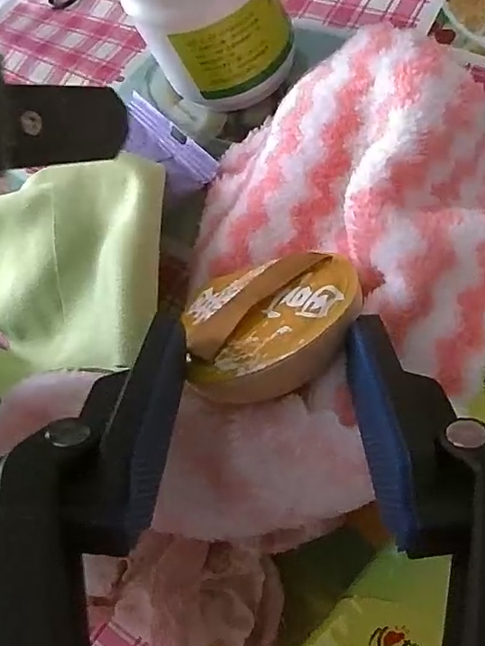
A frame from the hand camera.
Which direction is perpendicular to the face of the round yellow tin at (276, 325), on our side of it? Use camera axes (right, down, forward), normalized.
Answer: (-0.37, -0.66, -0.66)
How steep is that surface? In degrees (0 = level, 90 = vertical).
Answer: 28 degrees
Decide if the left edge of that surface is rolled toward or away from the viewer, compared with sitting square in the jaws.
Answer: Away
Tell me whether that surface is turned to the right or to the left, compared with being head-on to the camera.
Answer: Left
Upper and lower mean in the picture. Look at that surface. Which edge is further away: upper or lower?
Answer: Upper
